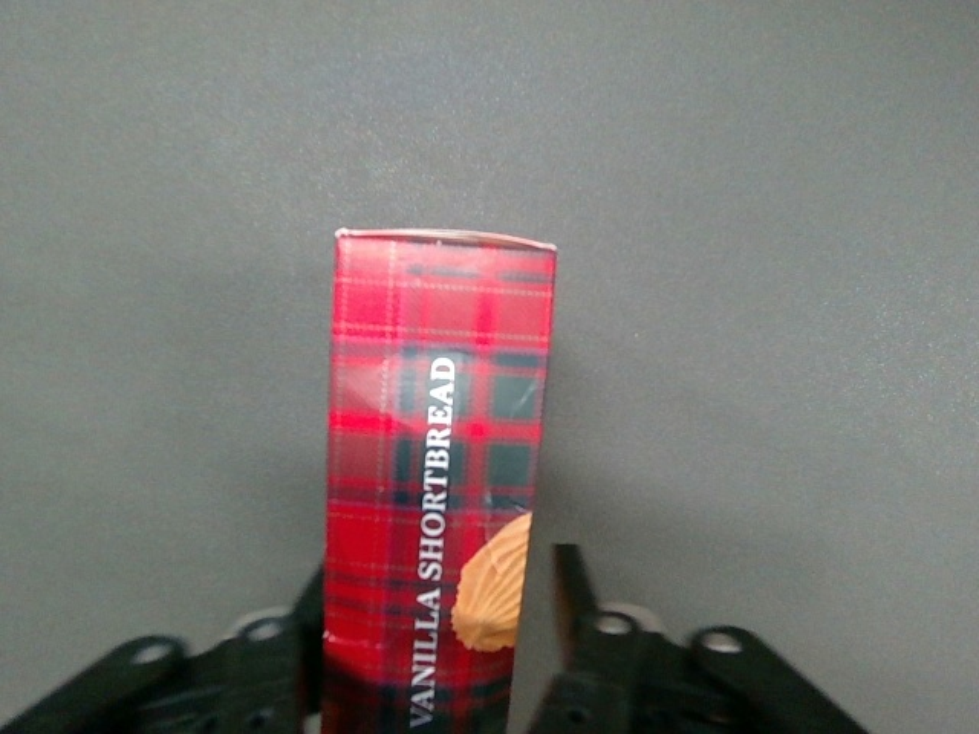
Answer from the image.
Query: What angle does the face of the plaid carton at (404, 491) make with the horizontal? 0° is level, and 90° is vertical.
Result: 2 deg.
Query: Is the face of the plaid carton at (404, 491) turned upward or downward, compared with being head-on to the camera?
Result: Downward.
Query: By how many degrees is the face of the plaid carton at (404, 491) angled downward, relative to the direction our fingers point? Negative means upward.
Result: -4
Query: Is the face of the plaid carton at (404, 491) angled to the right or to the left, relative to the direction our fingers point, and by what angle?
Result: To the right by 3 deg.
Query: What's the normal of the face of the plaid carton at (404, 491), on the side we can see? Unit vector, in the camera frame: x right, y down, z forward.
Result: [0.04, 0.08, -1.00]
